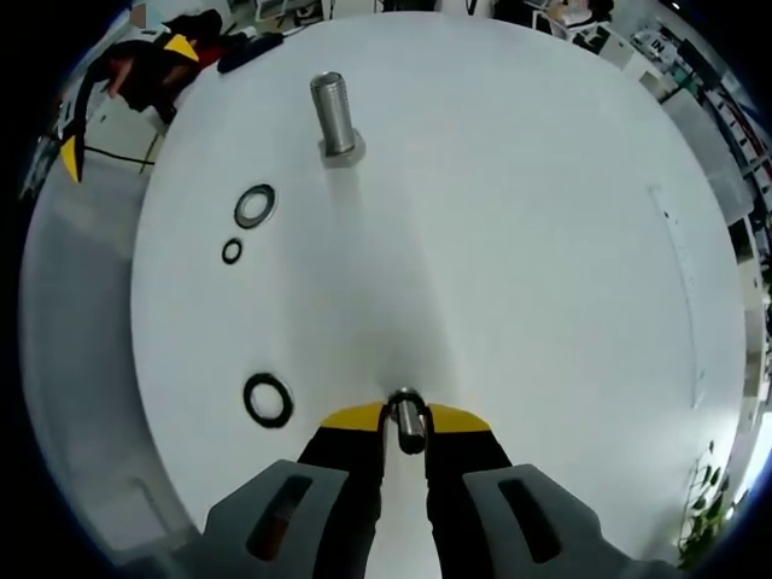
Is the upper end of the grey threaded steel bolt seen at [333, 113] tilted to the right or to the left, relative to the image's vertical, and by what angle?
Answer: left by 12 degrees
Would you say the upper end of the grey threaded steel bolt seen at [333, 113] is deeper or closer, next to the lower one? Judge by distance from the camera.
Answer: closer
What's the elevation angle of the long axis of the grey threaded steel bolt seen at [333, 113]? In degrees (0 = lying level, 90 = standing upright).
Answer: 88 degrees
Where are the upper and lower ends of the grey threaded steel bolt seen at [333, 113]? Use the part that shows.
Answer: [325, 72] and [342, 154]
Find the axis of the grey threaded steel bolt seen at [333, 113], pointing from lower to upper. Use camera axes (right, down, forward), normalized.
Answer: [-0.02, -0.24, -0.97]
